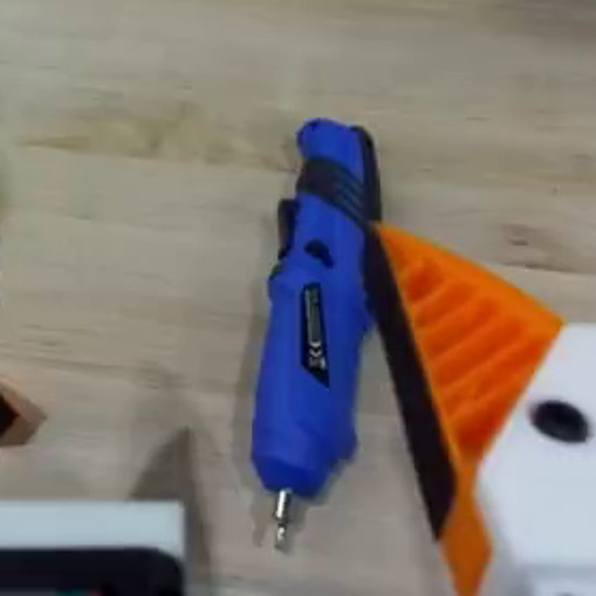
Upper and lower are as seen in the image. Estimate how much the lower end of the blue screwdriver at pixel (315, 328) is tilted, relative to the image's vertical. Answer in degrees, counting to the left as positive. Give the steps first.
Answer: Ends: lower (286, 550); upper (343, 121)
Result: 8
